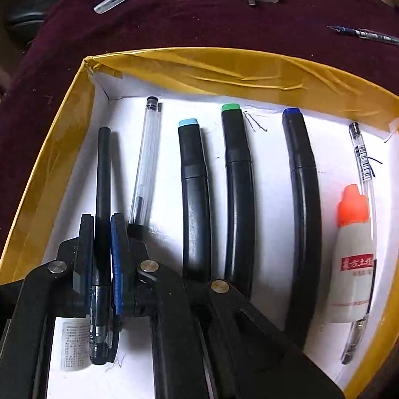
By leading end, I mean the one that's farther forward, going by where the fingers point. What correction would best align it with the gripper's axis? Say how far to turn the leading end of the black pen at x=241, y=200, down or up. turn it down by 56°
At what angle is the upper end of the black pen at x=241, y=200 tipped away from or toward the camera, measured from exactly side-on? away by 12°
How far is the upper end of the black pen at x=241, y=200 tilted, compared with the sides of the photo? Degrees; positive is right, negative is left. -2
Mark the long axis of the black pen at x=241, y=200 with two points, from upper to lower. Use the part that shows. x=229, y=103 and x=235, y=298
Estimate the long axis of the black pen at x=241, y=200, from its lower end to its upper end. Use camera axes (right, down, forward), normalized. (-0.01, -0.98, 0.19)
